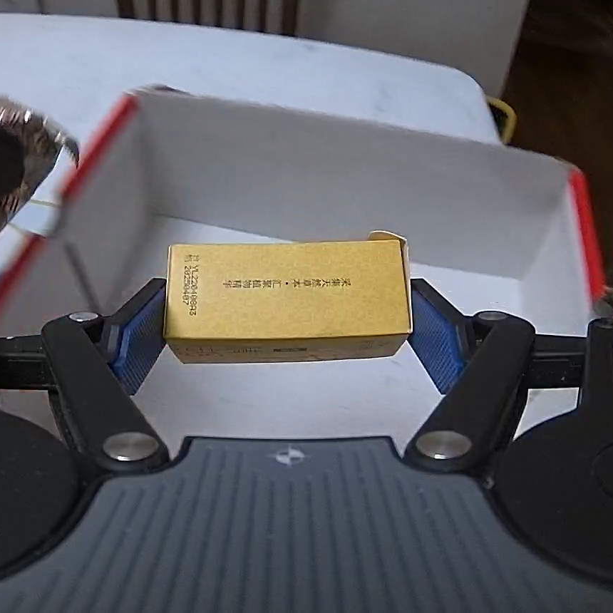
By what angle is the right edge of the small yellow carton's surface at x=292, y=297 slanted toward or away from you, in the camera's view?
1° away
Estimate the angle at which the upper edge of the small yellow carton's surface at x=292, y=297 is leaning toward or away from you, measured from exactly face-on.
20° away
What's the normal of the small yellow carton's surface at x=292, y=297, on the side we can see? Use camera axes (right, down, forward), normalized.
(0.04, -0.33, -0.94)
